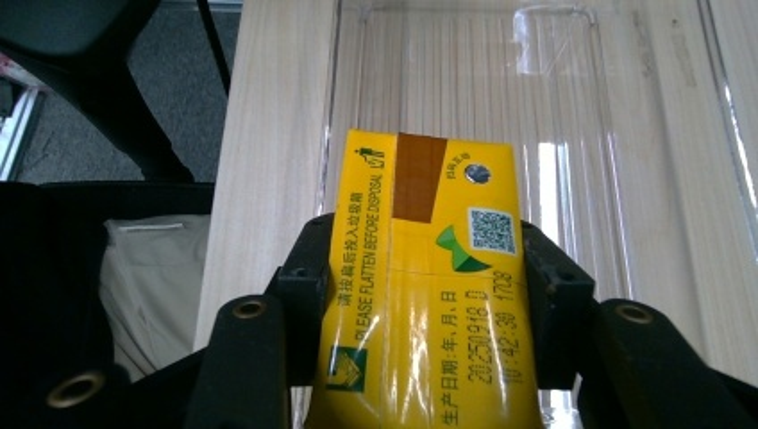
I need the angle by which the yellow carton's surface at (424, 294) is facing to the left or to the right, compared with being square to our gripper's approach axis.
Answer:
2° left
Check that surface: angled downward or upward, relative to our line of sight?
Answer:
Up
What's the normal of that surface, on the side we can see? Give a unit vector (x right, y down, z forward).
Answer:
x=-0.01, y=-0.41, z=-0.91
